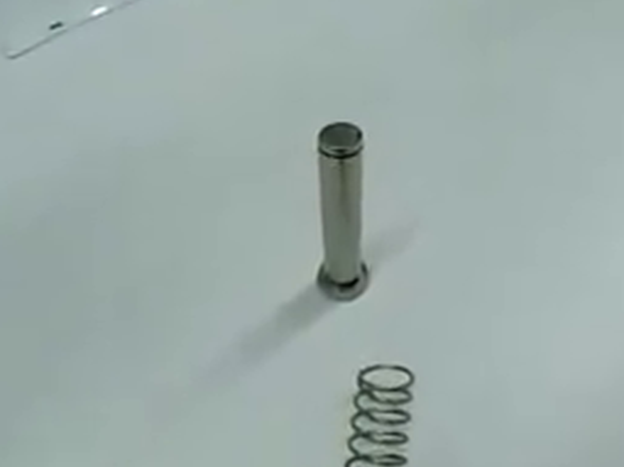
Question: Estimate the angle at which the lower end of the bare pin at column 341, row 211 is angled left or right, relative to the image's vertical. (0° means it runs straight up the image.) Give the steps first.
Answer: Ends: lower column 343, row 299; upper column 340, row 123
Result: 1° right

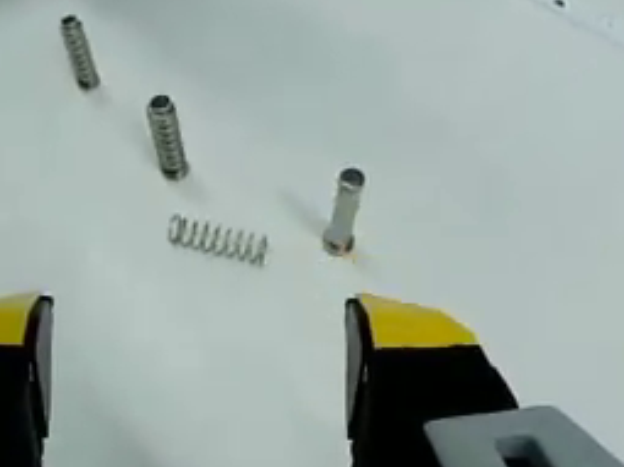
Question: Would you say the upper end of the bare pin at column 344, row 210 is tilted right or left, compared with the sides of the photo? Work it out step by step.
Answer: Ends: upper column 353, row 167; lower column 335, row 254
Result: right

